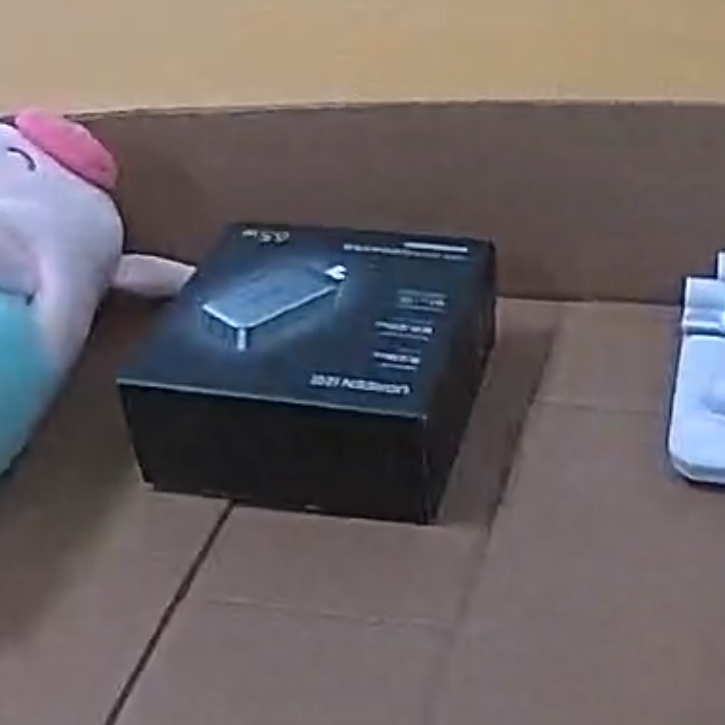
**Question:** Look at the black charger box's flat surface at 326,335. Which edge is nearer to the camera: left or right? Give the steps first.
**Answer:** Normal (right, down, forward): x=-0.09, y=-0.79, z=-0.61
Result: the right edge

